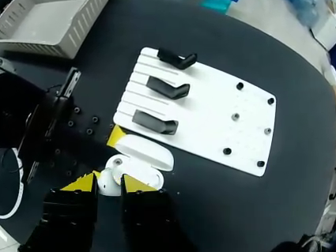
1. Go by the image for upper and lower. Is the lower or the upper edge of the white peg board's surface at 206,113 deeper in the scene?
upper
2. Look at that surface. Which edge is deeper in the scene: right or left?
right
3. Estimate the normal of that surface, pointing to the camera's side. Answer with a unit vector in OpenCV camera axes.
[0.08, -0.17, -0.98]
